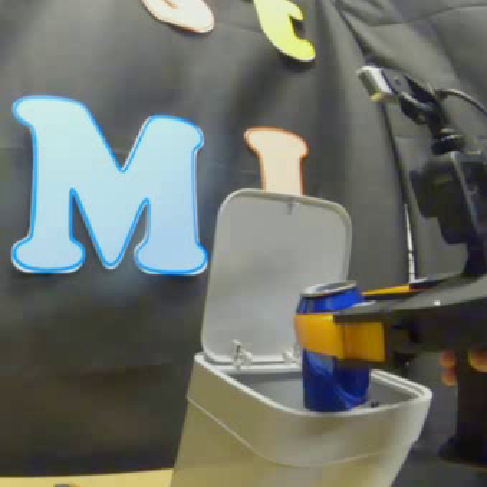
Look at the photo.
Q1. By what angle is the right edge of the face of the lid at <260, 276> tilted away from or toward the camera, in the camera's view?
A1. Away from the camera by 33 degrees.

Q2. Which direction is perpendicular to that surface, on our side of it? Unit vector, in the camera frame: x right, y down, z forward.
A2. (0.51, 0.06, -0.86)

